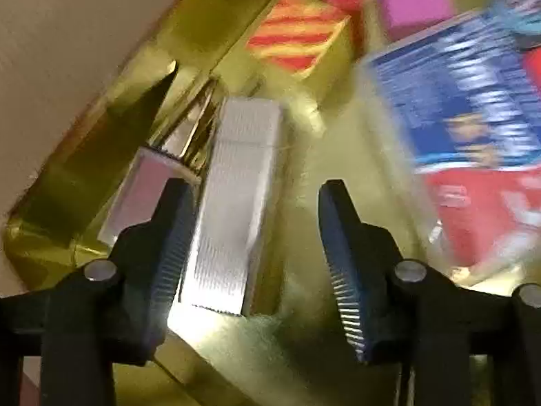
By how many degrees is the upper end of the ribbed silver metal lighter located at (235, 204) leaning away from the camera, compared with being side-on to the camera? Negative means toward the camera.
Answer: 8
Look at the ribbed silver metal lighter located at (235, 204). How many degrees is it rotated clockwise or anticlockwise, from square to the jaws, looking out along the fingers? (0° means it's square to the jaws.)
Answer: 16° clockwise
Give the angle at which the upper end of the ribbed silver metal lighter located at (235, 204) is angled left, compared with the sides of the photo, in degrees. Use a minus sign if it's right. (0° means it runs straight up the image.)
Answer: -13
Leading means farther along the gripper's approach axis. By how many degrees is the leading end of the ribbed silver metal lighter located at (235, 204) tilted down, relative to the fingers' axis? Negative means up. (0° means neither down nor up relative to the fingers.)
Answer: -49
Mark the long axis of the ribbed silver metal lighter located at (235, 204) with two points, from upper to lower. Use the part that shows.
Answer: (259, 97) and (210, 309)
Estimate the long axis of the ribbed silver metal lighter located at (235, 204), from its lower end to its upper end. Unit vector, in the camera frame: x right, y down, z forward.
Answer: [0.20, -0.97, 0.15]
